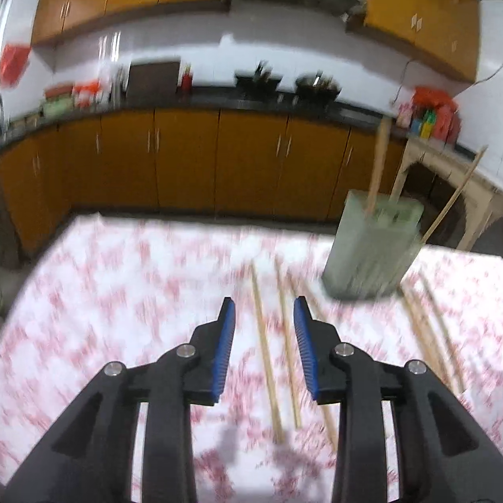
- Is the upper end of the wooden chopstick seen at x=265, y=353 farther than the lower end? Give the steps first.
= Ends: upper x=252, y=262; lower x=280, y=443
Axis, lower to upper (right, down, forward): (-0.09, -0.64, 0.76)
Result: Yes
